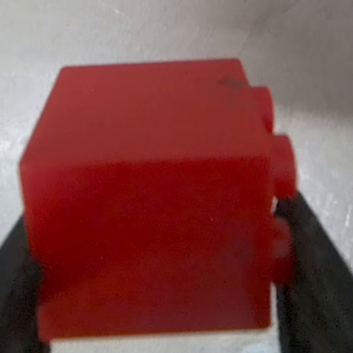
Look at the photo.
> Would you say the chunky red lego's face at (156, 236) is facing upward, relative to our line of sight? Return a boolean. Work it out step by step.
Normal (right, down, forward): x=-0.01, y=0.54, z=-0.84
Result: False
